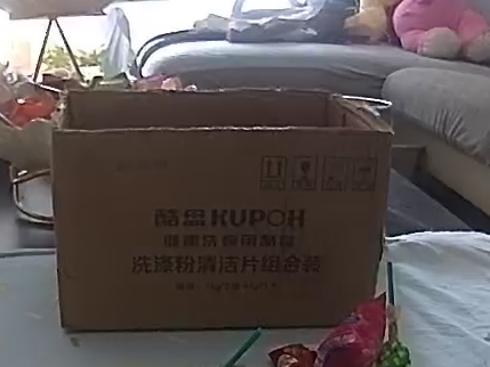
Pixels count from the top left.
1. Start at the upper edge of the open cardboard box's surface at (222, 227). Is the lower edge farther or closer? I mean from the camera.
Farther.
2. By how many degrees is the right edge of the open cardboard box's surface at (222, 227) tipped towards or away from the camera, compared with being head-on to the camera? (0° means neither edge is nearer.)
7° away.
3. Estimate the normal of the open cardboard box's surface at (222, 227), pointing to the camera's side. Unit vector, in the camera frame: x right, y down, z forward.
[0.15, 0.32, -0.94]
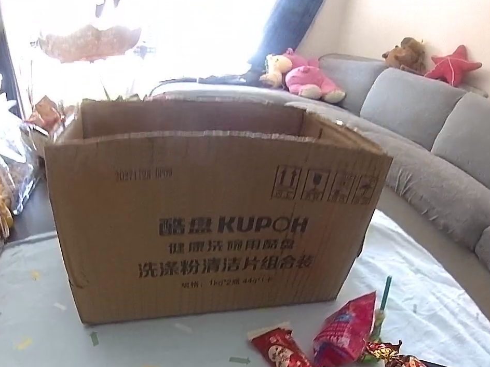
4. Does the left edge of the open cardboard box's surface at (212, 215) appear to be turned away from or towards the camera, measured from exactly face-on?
Towards.
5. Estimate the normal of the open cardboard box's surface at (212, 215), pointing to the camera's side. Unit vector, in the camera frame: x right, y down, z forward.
[0.27, 0.42, -0.87]
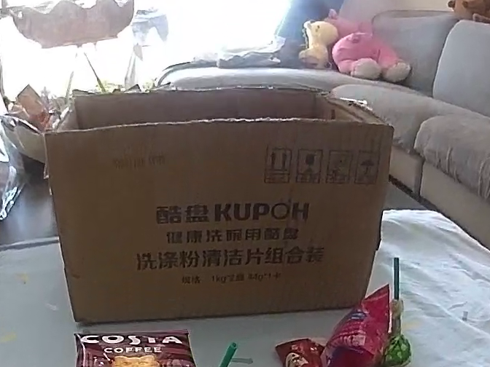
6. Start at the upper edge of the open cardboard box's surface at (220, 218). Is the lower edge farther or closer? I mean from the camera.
Farther.
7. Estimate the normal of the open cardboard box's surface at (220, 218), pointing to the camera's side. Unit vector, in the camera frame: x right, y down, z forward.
[0.19, 0.36, -0.91]
